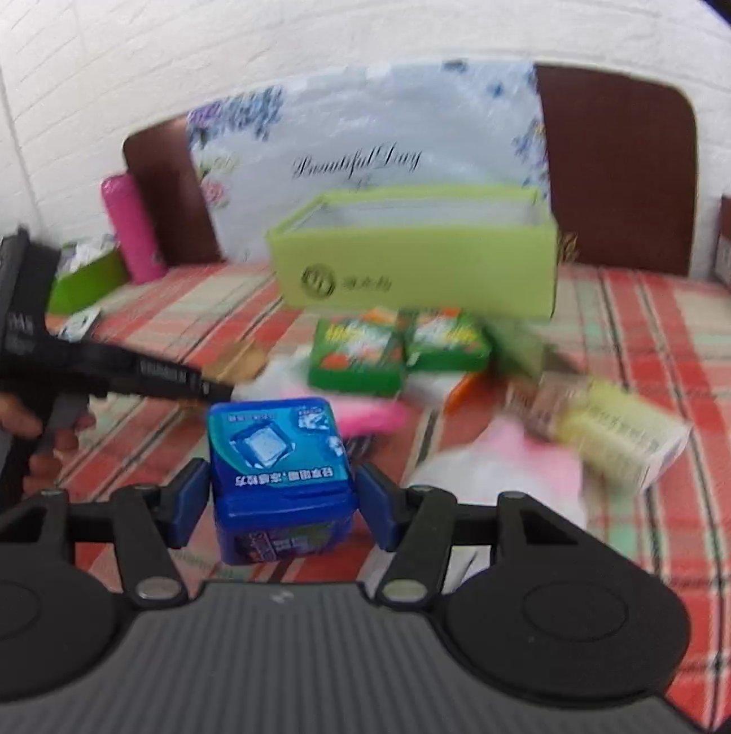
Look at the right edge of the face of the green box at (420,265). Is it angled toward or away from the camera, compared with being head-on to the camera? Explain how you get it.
Normal (right, down, forward): x=-0.29, y=0.60, z=-0.75
Result: toward the camera
